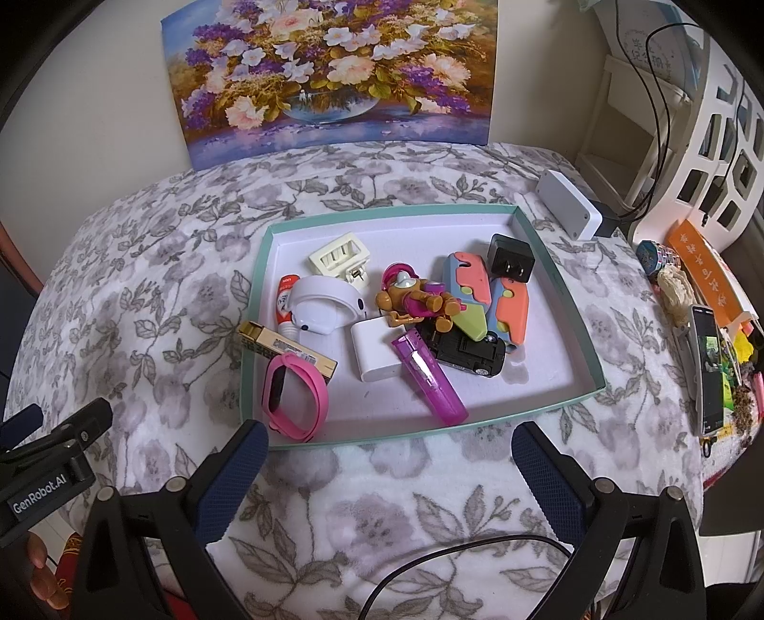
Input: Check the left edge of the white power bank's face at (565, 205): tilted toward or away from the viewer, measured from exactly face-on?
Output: away
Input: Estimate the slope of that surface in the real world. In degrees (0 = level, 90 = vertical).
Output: 82°
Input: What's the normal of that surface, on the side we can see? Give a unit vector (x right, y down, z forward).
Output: [-0.98, 0.10, -0.19]
